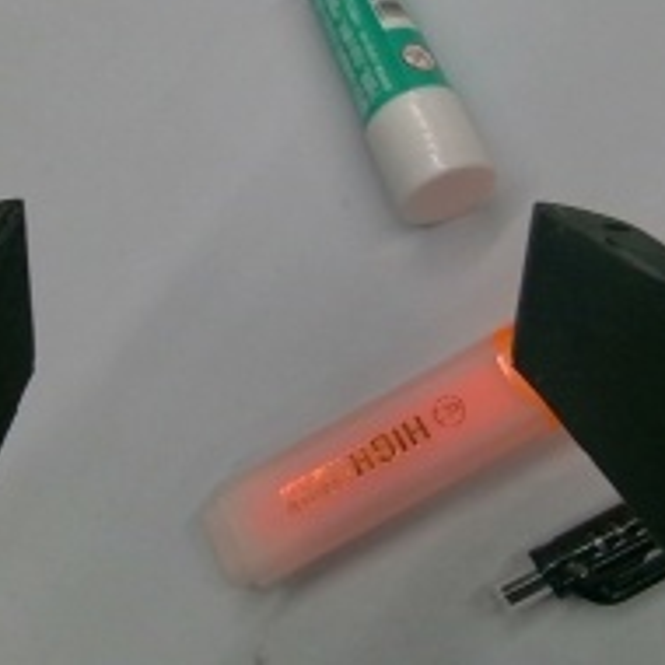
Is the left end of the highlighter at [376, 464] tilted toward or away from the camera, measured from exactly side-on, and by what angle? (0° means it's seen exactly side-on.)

3 degrees away

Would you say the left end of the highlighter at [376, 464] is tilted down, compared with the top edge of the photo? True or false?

True

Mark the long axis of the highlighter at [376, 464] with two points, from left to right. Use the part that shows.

[214, 553] and [539, 373]

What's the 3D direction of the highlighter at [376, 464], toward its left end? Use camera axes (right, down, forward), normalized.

(-0.87, 0.50, 0.02)

